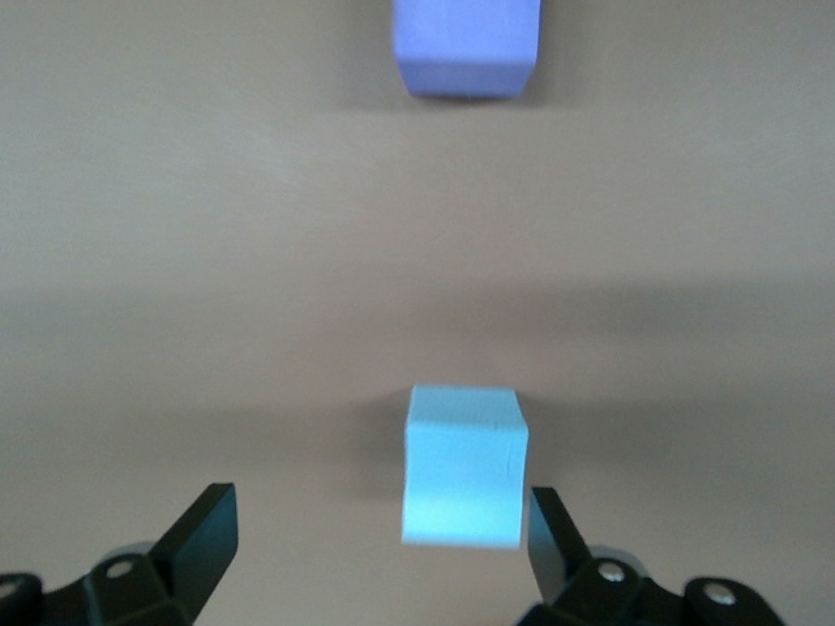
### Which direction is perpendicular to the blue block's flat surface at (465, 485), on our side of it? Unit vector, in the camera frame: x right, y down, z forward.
x=-0.07, y=0.13, z=-0.99

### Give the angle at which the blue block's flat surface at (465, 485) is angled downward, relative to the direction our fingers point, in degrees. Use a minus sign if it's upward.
1

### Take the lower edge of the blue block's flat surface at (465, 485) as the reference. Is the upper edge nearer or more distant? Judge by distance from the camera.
nearer

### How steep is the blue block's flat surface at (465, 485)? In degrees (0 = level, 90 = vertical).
3 degrees

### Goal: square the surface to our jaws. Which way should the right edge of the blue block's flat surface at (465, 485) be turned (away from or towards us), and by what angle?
turn it 4 degrees away from us

